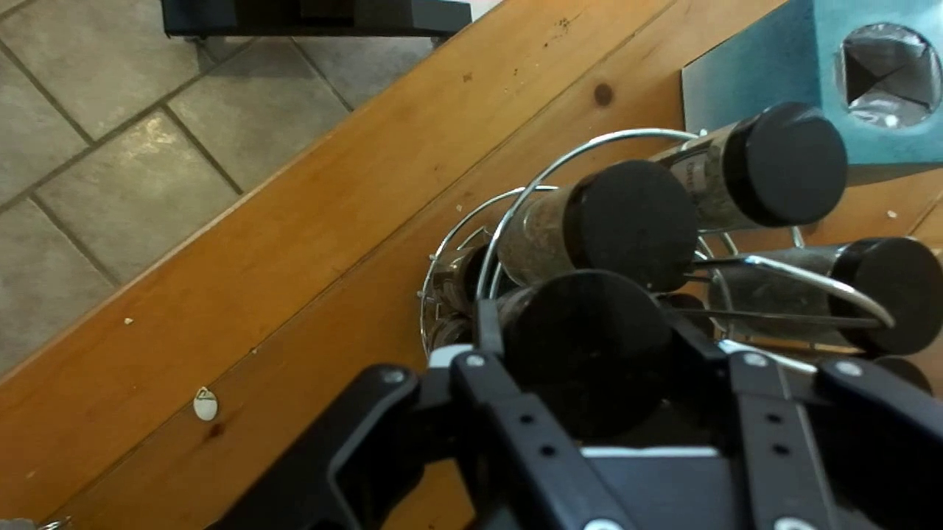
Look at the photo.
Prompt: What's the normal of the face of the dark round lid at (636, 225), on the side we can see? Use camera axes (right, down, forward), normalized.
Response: x=0.19, y=-0.03, z=-0.98

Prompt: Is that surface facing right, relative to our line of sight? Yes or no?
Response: yes

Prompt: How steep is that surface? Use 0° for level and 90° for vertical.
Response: 4°

